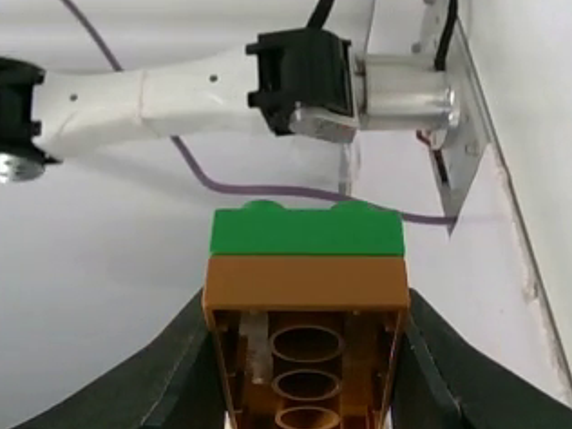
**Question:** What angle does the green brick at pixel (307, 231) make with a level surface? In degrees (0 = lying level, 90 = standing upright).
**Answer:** 82°

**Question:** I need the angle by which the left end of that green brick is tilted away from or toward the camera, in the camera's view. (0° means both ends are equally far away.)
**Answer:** 2° away from the camera

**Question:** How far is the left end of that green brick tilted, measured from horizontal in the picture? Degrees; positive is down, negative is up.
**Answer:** 0

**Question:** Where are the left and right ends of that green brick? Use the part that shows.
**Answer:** (210, 232) and (404, 230)

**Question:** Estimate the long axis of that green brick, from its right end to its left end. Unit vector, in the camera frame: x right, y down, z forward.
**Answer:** x=-1.00, y=0.01, z=0.06

